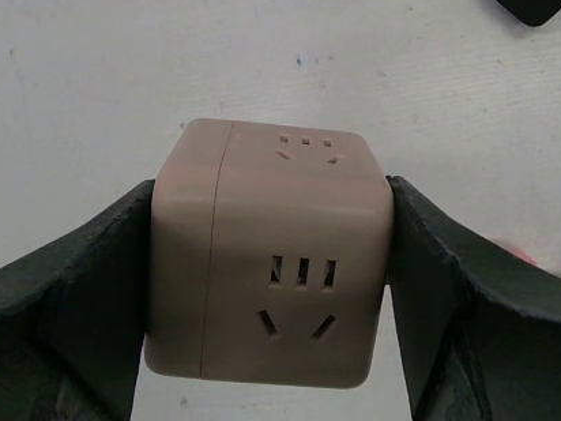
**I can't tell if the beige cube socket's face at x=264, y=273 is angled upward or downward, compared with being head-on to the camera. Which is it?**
downward

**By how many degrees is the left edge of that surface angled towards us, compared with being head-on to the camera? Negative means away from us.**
-3

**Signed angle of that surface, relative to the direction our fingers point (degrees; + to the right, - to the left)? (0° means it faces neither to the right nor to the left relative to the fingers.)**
1

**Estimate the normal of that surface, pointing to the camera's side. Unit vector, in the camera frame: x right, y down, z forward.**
(-0.02, 0.38, -0.93)

